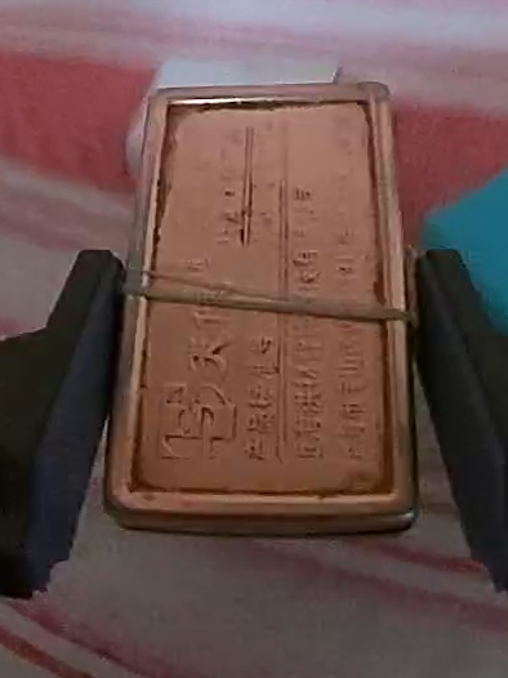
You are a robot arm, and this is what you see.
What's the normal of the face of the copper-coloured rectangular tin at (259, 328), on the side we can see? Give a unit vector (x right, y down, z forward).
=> x=-0.13, y=-0.39, z=-0.91
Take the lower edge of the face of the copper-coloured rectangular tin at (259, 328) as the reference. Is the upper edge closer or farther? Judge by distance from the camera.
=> Farther.
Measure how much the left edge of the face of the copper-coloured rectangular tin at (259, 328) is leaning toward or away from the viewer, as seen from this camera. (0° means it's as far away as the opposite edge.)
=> Away by 8 degrees.
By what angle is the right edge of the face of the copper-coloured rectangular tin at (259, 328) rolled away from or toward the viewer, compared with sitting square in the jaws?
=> Toward by 7 degrees.
